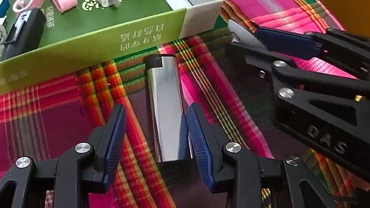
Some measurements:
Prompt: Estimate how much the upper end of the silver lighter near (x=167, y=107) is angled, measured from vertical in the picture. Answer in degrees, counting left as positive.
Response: 7

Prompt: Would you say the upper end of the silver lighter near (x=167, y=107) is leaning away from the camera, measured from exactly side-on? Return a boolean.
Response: True

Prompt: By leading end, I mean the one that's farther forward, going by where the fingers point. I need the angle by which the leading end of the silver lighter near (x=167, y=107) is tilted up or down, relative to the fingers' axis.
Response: Up by 40 degrees.

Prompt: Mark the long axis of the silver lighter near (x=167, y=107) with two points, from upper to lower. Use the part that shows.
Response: (x=160, y=53) and (x=173, y=161)

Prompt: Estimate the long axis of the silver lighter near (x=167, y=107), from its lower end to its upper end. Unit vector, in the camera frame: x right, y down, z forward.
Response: (-0.16, -0.93, 0.34)

